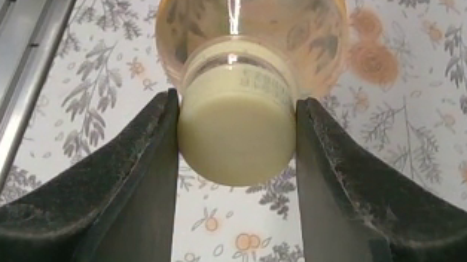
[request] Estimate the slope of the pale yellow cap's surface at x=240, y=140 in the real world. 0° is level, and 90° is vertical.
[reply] 62°.
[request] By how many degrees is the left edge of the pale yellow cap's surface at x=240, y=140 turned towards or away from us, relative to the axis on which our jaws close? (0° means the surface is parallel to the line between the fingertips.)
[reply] Towards by 2°.
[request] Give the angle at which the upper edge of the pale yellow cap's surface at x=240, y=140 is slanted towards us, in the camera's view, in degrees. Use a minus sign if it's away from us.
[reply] 36
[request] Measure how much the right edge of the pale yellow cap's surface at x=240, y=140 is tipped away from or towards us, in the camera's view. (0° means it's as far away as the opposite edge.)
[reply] Away by 2°.
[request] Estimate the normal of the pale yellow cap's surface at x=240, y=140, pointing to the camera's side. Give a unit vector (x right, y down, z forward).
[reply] [0.02, 0.57, -0.82]
